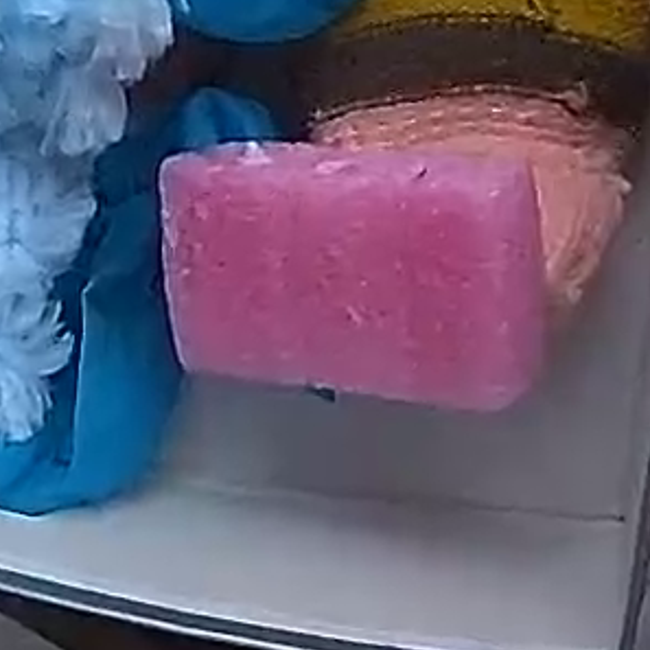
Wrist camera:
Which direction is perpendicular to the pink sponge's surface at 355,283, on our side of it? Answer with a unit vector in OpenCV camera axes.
[-0.44, 0.33, -0.83]
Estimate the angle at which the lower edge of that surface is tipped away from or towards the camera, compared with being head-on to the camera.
Away from the camera by 20°.
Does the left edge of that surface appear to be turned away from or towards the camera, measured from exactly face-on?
Away from the camera.
